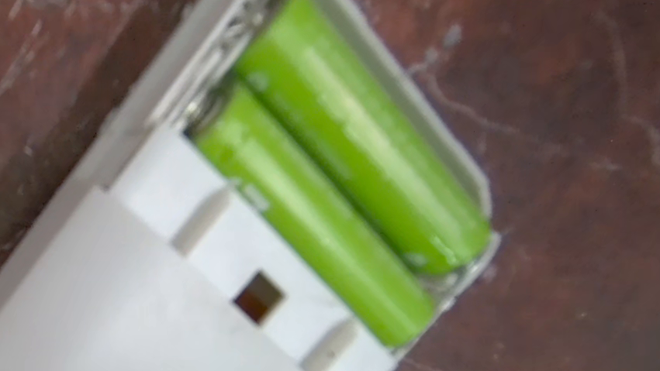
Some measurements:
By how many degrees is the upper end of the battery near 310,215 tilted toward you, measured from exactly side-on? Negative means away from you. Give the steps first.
Ends: upper 214,104; lower 416,337
Axis, lower to upper (right, down, forward): [-0.54, -0.68, -0.50]
Result: 33
